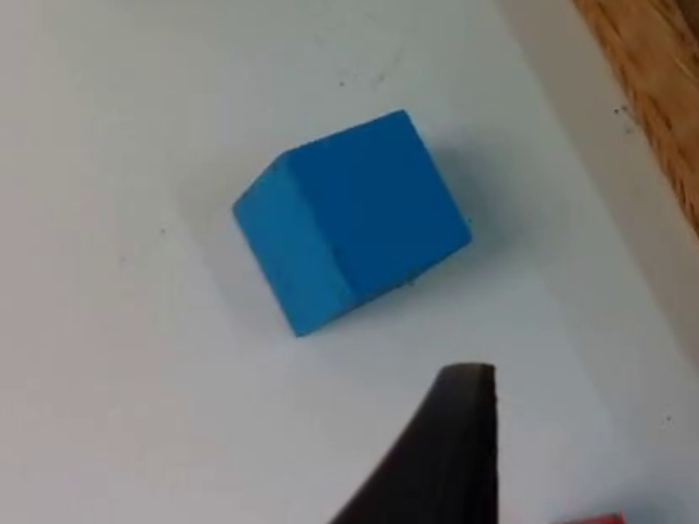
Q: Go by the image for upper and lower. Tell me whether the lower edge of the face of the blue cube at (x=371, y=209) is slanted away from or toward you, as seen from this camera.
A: toward
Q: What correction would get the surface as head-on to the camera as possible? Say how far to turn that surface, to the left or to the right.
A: turn it left by 20 degrees
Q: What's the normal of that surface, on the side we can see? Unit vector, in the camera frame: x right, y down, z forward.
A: (0.31, -0.29, -0.91)
